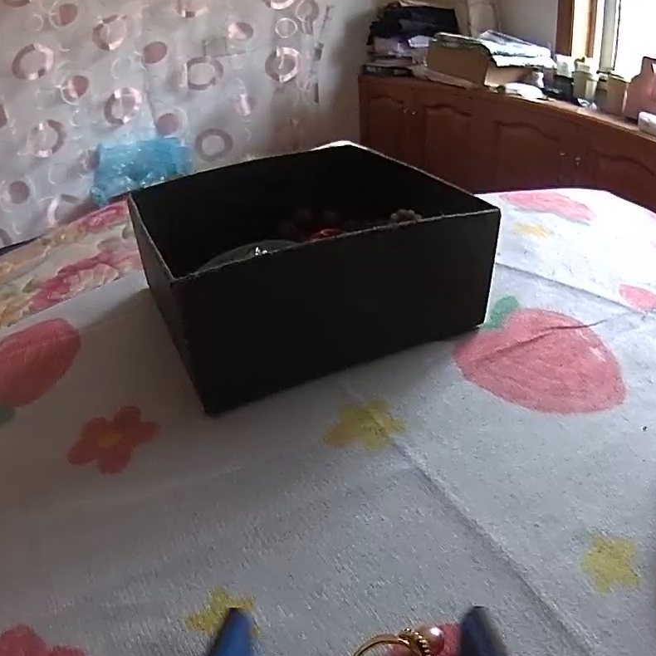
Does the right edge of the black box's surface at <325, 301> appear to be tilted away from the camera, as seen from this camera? Yes
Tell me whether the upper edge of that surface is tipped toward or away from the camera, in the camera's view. Toward
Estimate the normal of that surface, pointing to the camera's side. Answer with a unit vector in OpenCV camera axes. (0.44, 0.48, -0.76)
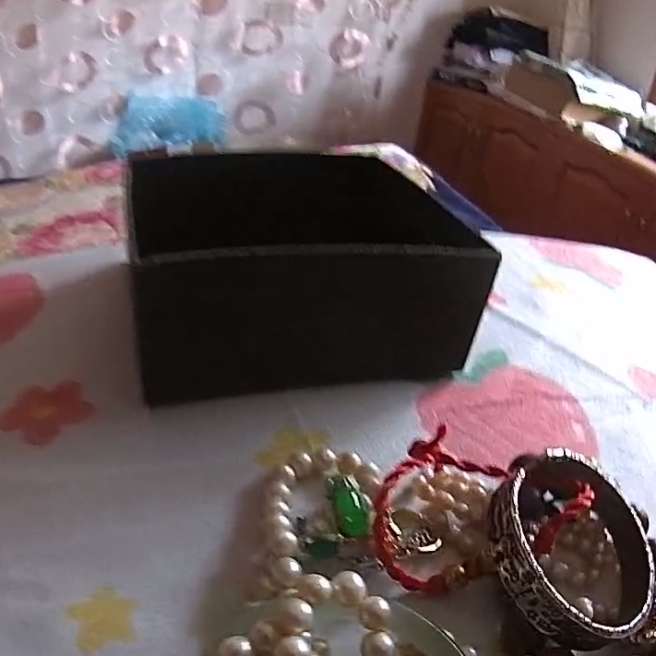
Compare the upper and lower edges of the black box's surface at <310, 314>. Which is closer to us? The upper edge
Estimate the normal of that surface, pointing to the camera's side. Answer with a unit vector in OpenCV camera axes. (0.31, 0.54, -0.78)
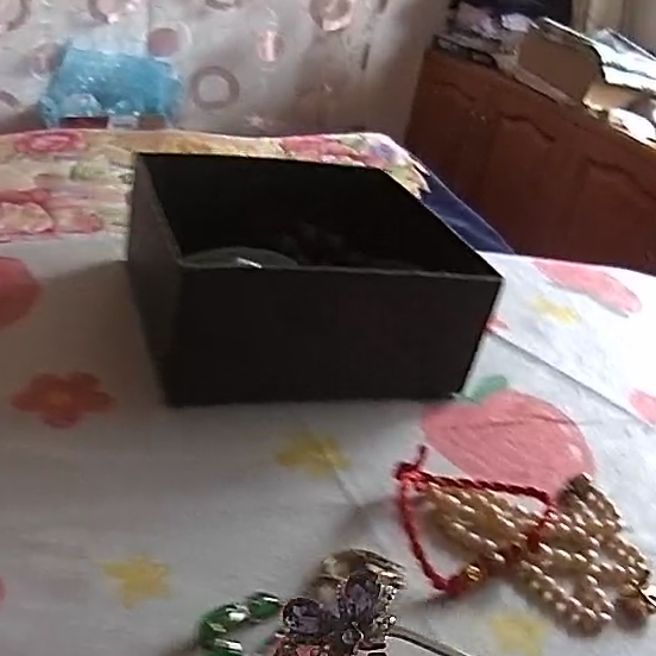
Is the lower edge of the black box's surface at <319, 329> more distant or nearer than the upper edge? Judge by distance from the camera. More distant
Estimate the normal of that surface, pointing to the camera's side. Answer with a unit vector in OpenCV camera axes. (0.33, 0.53, -0.78)
